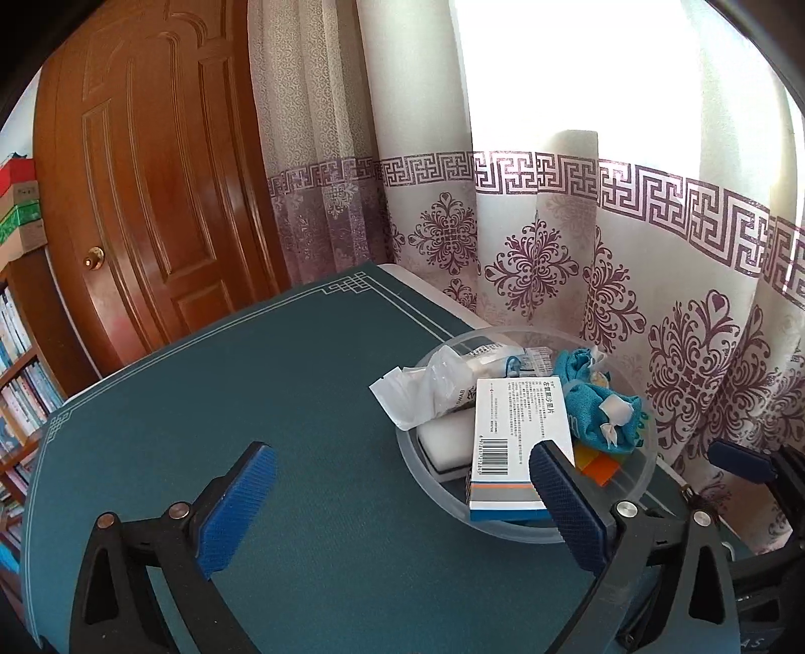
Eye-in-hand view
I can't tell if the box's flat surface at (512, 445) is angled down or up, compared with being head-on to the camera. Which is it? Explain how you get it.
Normal (right, down, forward): (-0.20, -0.79, -0.58)
Result: Up.
